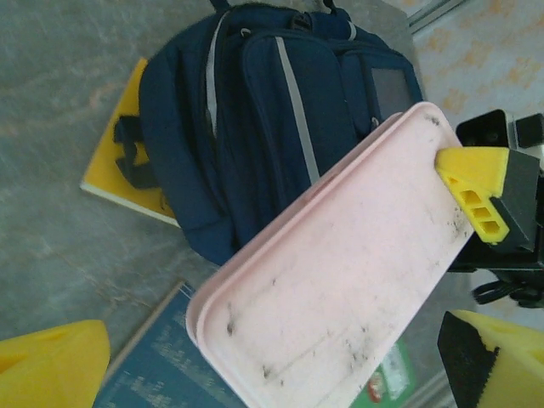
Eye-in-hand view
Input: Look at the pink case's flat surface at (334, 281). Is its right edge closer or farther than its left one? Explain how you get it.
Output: Normal (right, down, forward): [0.40, -0.14, -0.90]
Result: Farther
